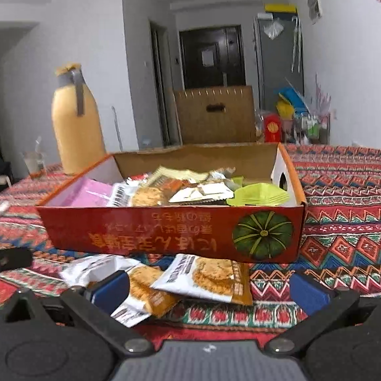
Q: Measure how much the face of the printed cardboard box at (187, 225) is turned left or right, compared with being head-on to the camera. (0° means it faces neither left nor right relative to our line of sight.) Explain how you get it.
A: Normal (right, down, forward): x=-0.22, y=0.47, z=-0.85
Result: left by 16°
